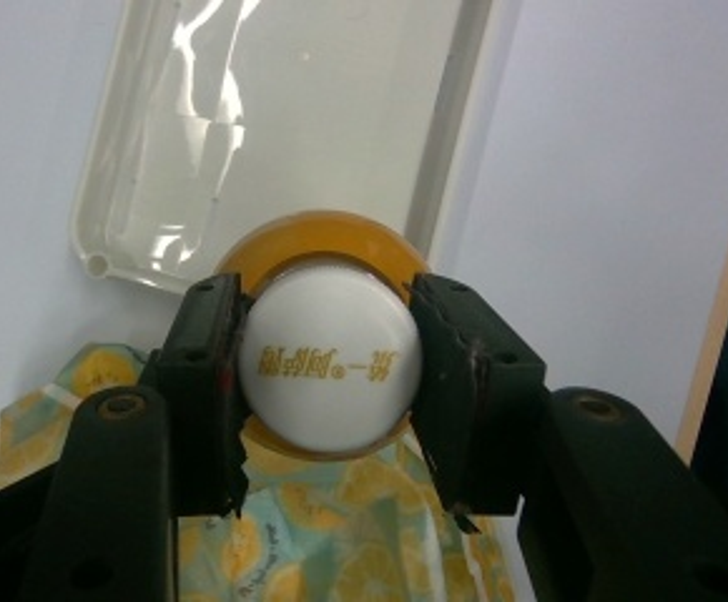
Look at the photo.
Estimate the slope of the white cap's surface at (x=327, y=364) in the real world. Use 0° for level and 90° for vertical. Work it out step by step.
Normal (right, down, forward): [0.13, 0.09, -0.99]
Up: [0.03, 0.01, -1.00]
Result: 7 degrees
